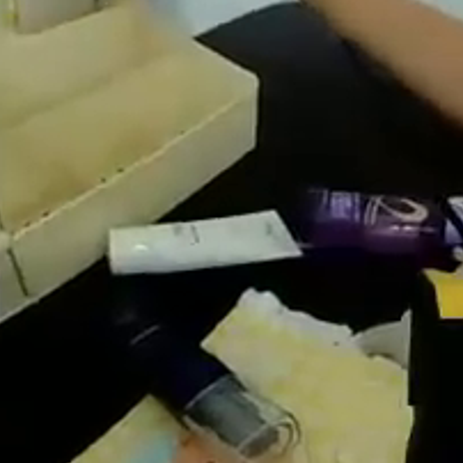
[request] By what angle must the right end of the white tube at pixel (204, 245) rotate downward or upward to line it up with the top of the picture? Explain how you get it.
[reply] Ends: right (299, 232); left (109, 253)
Result: turn it 6° downward
